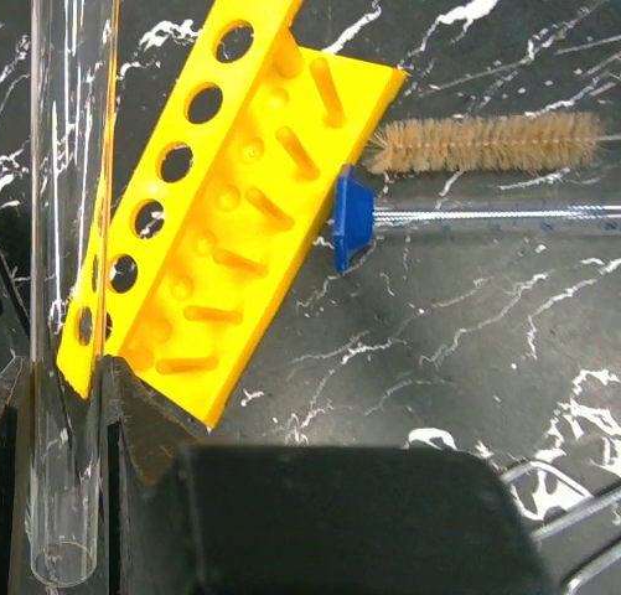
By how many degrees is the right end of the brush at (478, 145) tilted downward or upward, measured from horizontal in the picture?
2 degrees up.
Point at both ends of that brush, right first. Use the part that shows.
(620, 139) and (366, 148)
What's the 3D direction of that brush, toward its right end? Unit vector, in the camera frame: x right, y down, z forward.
[0.98, 0.10, -0.15]
